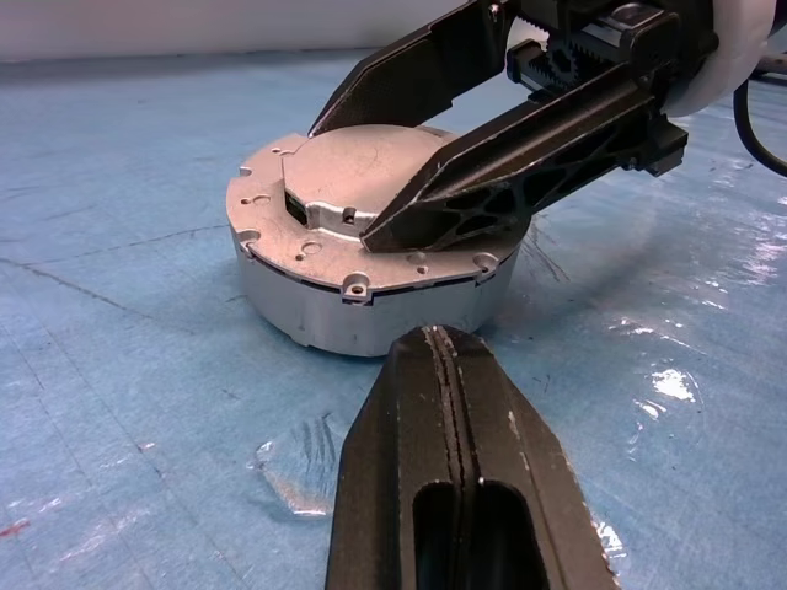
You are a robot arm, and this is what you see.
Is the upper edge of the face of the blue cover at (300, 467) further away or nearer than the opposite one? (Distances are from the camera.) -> further away
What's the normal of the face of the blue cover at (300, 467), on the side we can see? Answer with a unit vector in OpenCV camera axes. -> (0.07, -0.83, -0.56)
